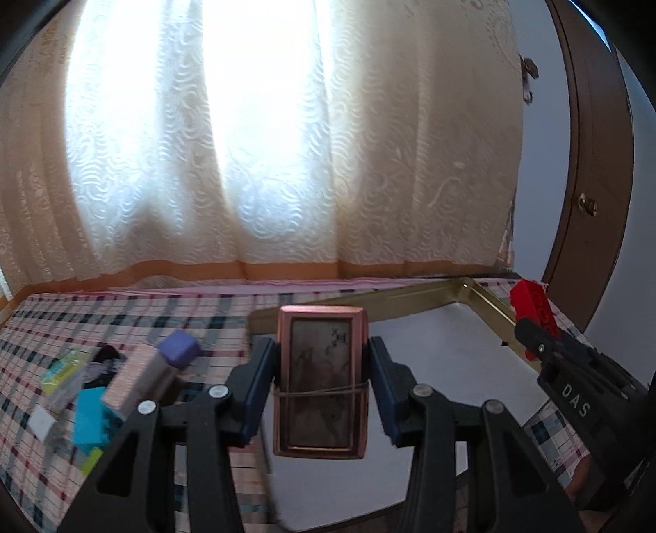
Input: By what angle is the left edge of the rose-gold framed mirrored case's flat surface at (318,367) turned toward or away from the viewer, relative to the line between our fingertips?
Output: 2 degrees away
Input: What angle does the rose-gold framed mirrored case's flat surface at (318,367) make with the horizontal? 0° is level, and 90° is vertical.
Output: 42 degrees
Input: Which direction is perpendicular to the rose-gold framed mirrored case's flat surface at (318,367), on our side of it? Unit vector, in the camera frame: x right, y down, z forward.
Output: (0.01, -0.35, -0.94)
